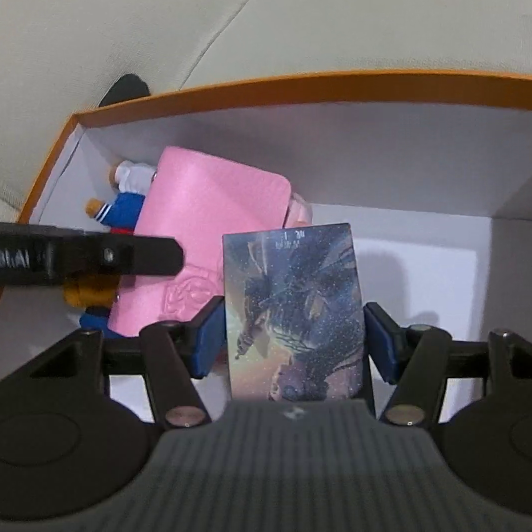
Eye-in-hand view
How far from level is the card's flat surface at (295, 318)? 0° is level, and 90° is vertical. 17 degrees
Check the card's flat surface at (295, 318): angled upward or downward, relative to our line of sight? Up
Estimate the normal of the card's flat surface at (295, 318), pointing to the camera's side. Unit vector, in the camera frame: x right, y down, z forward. [-0.14, -0.31, -0.94]
